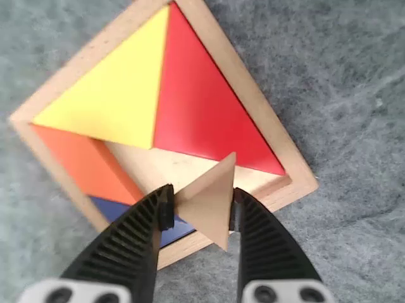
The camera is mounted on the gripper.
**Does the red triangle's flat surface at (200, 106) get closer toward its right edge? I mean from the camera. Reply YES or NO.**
YES

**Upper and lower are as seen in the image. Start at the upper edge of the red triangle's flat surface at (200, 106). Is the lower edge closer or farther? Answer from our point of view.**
farther

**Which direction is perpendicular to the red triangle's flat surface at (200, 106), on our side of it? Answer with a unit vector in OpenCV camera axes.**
(-0.20, 0.29, -0.94)

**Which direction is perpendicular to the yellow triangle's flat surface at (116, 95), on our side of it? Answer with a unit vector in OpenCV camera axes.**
(-0.22, 0.28, -0.94)

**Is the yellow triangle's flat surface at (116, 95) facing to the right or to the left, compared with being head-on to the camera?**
left

